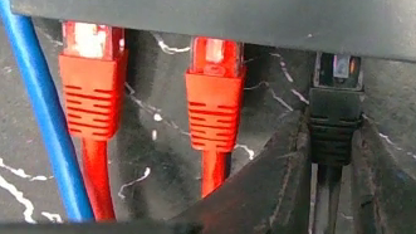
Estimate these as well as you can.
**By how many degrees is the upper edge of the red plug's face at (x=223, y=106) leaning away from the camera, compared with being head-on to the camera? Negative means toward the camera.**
-31

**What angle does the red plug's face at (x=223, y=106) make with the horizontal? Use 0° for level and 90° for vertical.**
7 deg

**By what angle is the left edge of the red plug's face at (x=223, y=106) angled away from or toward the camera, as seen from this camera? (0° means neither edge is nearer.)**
Away from the camera by 8 deg

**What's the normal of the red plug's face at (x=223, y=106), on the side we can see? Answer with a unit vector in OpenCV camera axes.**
x=-0.13, y=0.52, z=-0.84

